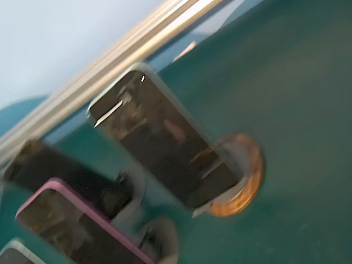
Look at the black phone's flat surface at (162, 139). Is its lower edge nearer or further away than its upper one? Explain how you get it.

Normal (right, down, forward): (-0.08, 0.52, -0.85)
Result: Further away

